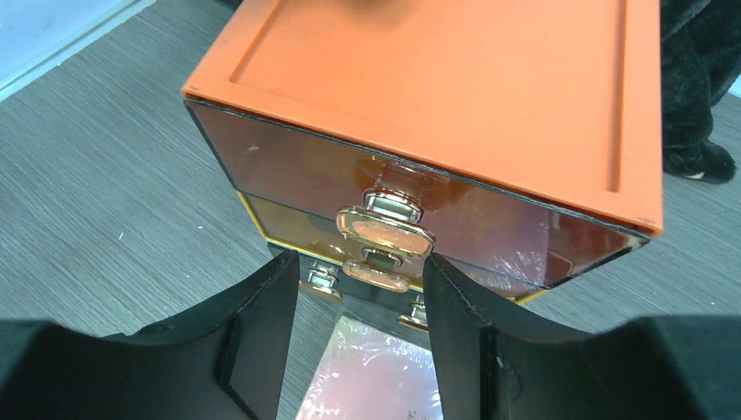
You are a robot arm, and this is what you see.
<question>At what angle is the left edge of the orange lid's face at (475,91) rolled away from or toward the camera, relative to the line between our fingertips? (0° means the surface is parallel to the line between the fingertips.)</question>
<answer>2 deg toward</answer>
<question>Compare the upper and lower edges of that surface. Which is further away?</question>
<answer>upper</answer>
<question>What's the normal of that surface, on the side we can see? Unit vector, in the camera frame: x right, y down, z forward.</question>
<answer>[0.04, -0.43, -0.90]</answer>
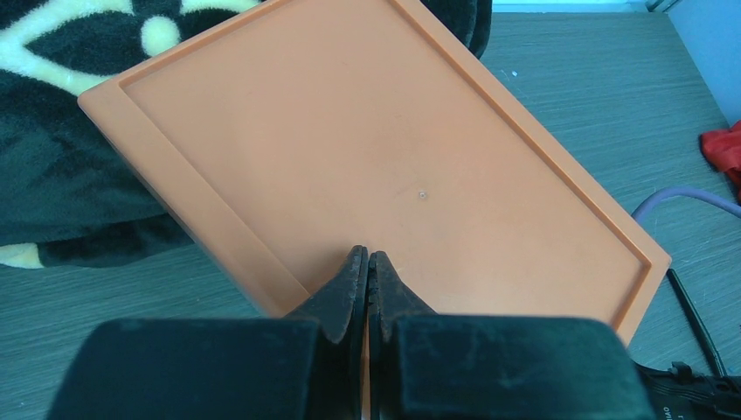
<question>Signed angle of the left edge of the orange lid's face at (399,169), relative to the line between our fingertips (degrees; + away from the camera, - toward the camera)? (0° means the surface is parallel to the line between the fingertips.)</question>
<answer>-14</answer>
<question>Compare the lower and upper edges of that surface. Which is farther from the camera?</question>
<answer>upper</answer>
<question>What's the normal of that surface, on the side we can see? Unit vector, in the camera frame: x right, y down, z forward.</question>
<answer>[0.24, -0.30, -0.92]</answer>
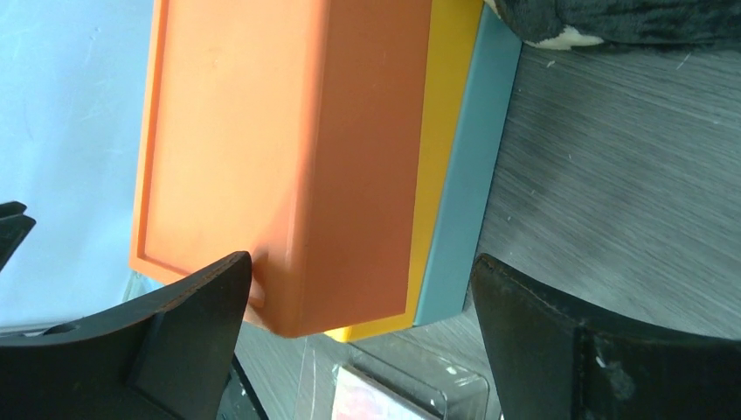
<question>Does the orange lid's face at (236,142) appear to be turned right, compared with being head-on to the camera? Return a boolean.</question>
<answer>false</answer>
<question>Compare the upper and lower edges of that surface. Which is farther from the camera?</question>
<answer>upper</answer>
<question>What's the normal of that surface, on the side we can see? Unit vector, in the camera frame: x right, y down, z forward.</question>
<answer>[-0.60, -0.07, -0.80]</answer>
